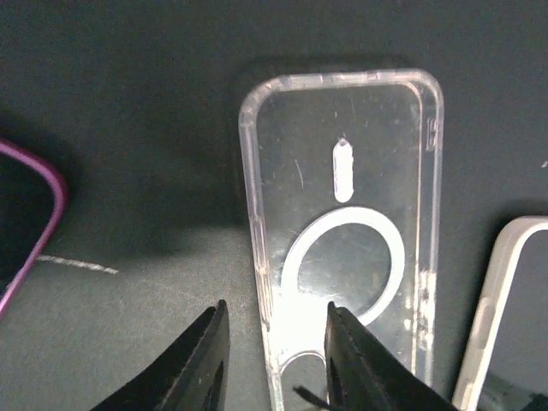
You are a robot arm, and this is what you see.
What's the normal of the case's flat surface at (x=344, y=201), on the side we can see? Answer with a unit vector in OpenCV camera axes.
(0.31, 0.23, -0.92)

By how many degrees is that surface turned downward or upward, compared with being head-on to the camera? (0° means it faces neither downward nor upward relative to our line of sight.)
15 degrees down

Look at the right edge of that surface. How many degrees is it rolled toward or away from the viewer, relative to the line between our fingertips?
19 degrees away

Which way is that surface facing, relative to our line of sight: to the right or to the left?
right

